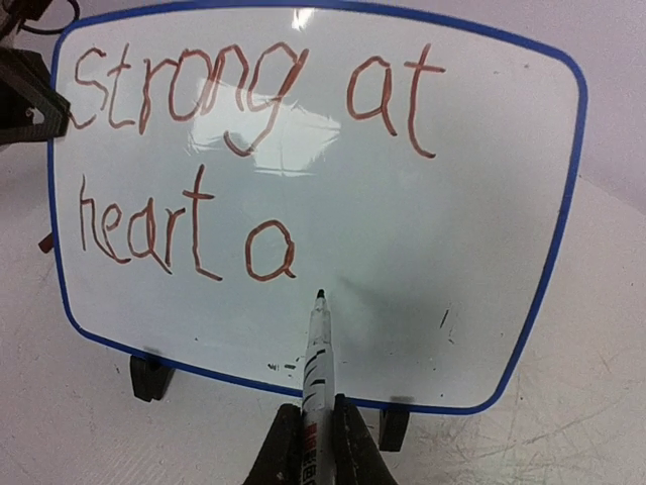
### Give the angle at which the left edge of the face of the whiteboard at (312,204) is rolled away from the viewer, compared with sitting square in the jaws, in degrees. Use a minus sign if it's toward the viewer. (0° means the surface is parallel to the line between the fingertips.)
8

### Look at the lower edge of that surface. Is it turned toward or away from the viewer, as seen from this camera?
away

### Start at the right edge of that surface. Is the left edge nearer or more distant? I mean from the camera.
more distant

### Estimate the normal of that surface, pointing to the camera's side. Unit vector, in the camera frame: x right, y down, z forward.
x=-0.11, y=0.30, z=-0.95

